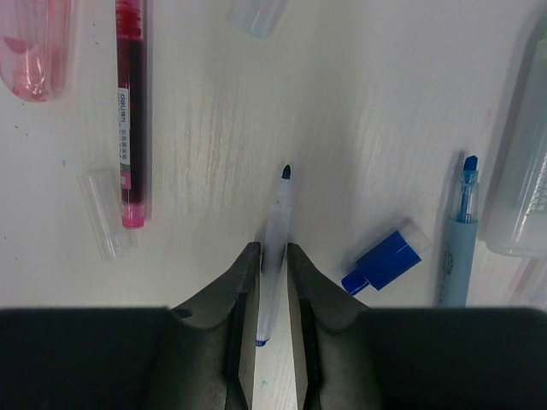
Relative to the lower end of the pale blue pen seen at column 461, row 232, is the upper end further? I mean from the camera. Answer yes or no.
No.
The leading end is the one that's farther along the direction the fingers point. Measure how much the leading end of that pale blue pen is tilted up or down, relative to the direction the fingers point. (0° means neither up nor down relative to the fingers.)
Up by 54°.
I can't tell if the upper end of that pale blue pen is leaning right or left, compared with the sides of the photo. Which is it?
Right.
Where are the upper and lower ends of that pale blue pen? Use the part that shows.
column 471, row 155 and column 450, row 308
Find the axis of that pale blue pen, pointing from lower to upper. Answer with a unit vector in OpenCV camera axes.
[0.00, -0.98, -0.22]
